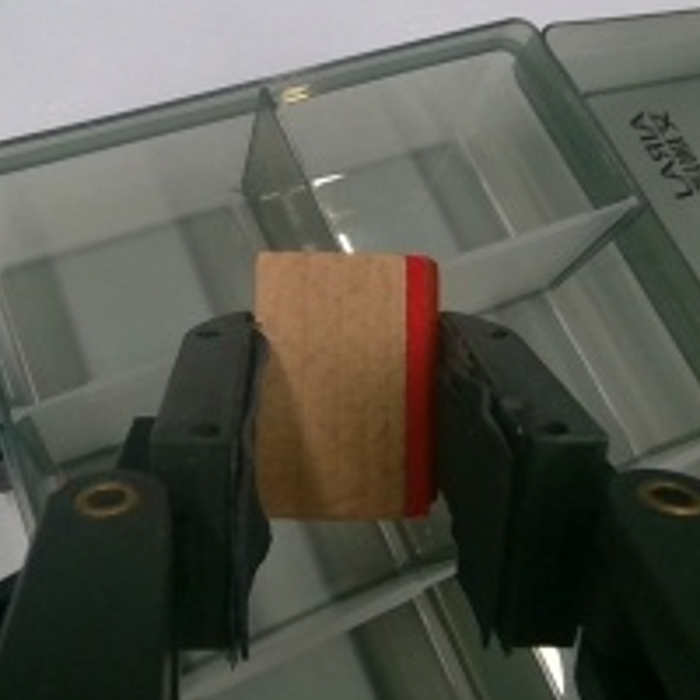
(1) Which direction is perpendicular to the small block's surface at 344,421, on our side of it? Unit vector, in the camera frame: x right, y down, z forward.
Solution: x=0.09, y=0.09, z=-0.99
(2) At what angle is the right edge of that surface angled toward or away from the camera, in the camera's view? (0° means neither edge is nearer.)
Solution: Away by 5 degrees
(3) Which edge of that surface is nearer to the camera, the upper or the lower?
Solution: Upper
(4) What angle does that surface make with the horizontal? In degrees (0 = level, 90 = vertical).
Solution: 27 degrees
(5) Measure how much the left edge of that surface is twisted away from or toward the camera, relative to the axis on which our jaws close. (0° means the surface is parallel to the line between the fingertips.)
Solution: 0 degrees
